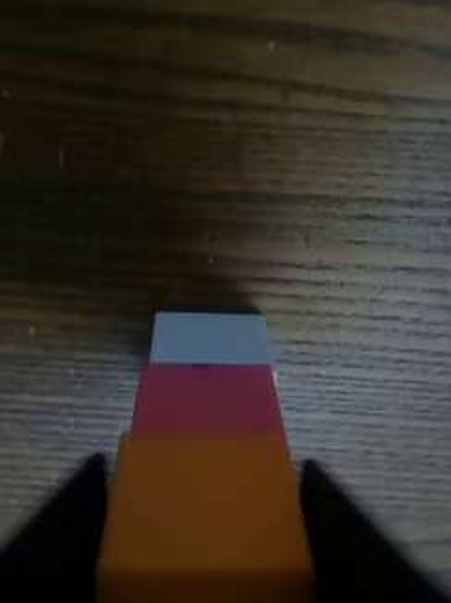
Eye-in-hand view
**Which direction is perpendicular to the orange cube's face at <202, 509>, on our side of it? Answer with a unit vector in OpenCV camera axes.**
x=0.07, y=-0.88, z=-0.47

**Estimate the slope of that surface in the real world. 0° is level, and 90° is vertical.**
85 degrees

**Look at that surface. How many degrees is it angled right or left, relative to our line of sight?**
right by 4 degrees

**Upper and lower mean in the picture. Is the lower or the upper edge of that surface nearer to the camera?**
the lower edge

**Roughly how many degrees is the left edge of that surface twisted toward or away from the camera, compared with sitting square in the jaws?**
toward the camera by 3 degrees

